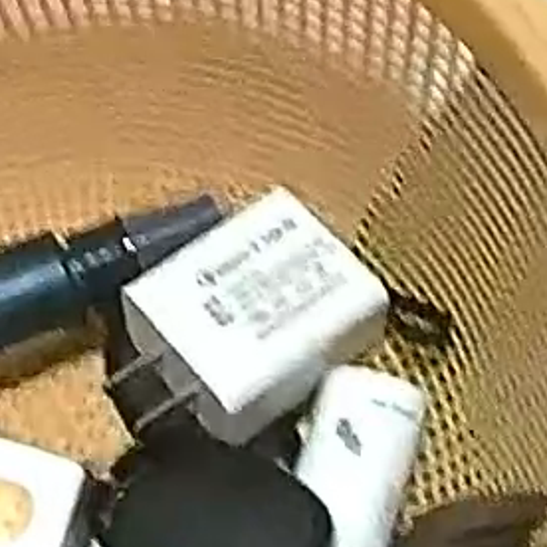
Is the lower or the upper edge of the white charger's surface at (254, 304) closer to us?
Lower
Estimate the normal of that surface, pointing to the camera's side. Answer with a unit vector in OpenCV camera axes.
[0.02, -0.48, -0.87]
